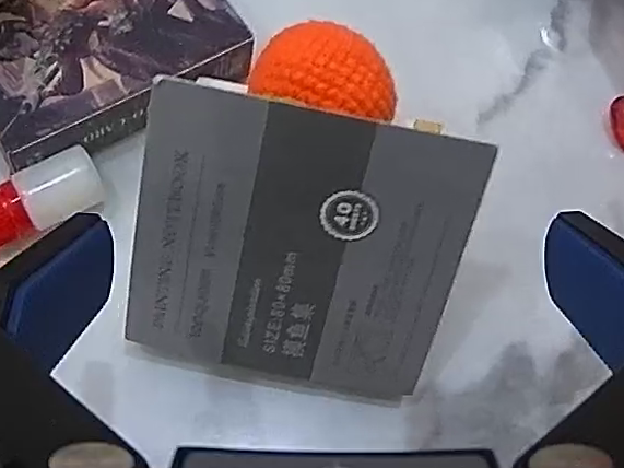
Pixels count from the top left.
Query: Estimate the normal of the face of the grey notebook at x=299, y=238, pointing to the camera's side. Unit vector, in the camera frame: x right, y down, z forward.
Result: x=-0.05, y=0.51, z=-0.86
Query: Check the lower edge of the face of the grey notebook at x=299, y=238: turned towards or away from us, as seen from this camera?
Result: Away
